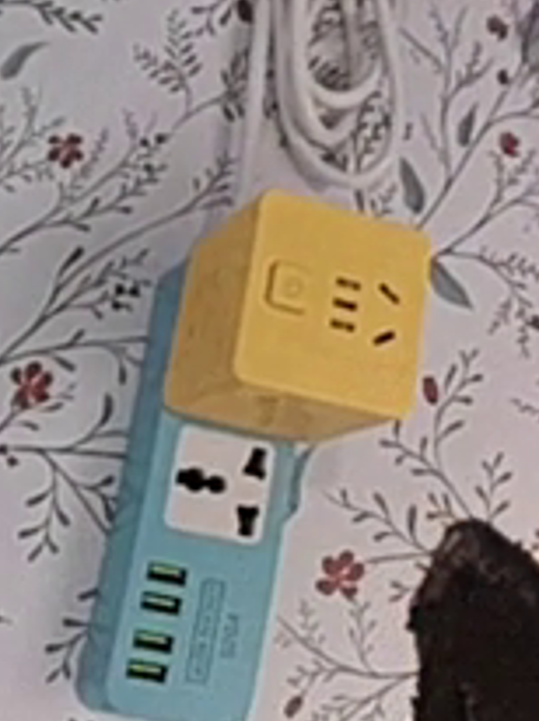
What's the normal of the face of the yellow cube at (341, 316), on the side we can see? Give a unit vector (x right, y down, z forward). x=0.40, y=-0.18, z=-0.90
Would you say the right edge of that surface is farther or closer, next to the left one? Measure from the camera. farther
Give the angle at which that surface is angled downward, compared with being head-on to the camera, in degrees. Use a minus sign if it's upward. -14
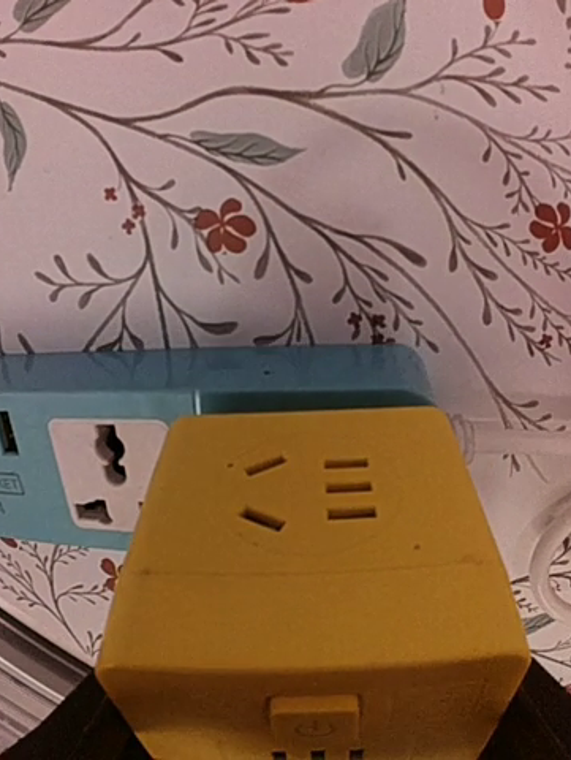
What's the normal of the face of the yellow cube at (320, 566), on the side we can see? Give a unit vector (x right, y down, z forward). x=-0.04, y=-0.86, z=-0.50
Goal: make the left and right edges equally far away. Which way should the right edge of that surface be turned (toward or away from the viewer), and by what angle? turn it 1 degree away from the viewer
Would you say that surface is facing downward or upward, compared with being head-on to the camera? up
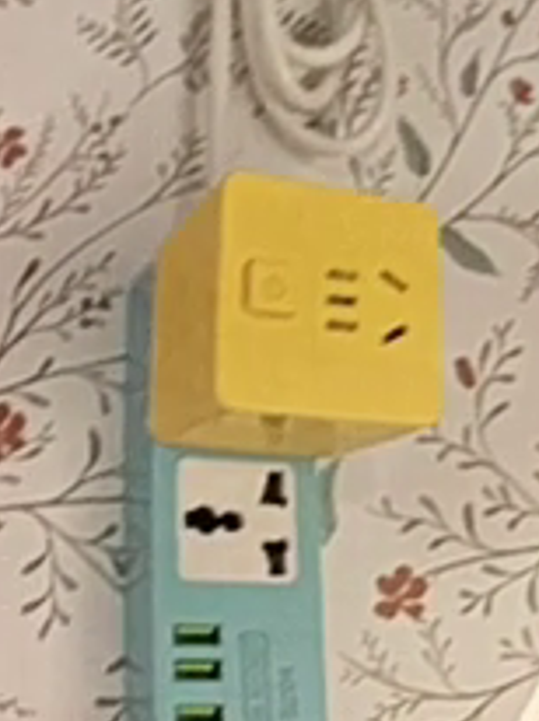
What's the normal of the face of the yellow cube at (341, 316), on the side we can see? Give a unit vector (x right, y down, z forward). x=0.35, y=-0.21, z=-0.91
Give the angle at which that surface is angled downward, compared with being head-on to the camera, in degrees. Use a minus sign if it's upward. -15
